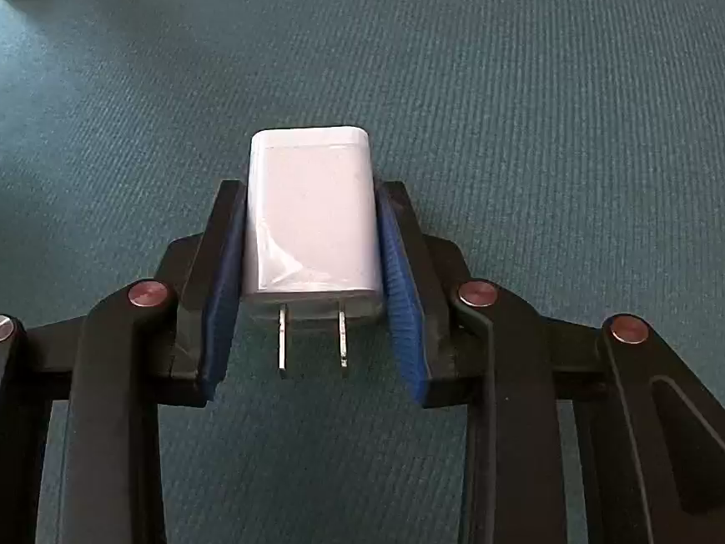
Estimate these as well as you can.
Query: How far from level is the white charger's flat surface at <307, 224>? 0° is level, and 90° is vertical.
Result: 9°
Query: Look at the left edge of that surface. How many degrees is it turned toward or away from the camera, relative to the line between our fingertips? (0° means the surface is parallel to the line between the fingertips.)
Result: 4° away from the camera
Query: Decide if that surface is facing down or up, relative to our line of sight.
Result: Up
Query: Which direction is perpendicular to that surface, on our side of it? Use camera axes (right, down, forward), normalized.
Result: (0.02, -0.36, -0.93)
